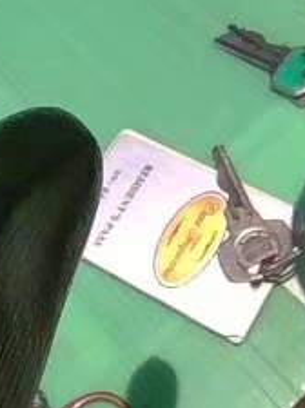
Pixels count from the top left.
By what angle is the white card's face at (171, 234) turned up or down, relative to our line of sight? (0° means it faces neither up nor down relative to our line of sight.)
22 degrees up
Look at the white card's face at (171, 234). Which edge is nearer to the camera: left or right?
right
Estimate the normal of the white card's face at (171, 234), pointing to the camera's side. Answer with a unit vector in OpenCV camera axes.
x=-0.21, y=-0.40, z=-0.89
